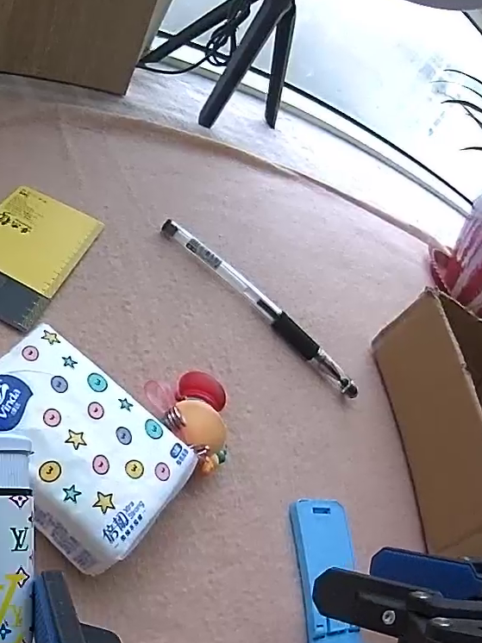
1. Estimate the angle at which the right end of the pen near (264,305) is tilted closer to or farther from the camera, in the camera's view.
farther by 5 degrees
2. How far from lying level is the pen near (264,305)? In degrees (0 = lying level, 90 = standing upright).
0 degrees
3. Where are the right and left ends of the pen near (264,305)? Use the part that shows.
(355,396) and (164,222)
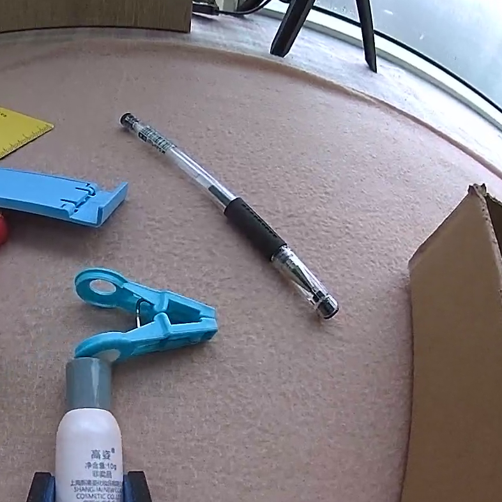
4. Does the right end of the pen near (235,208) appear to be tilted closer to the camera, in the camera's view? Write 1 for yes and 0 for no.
1
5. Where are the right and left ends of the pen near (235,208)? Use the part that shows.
(332,316) and (123,114)
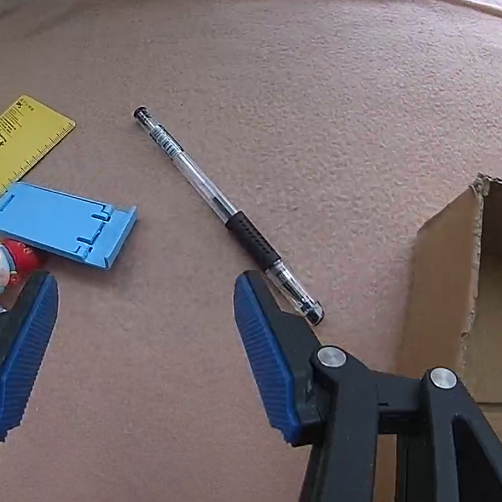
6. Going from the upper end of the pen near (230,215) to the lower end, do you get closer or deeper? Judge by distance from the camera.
closer
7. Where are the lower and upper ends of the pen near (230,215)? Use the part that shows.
(319,322) and (137,109)
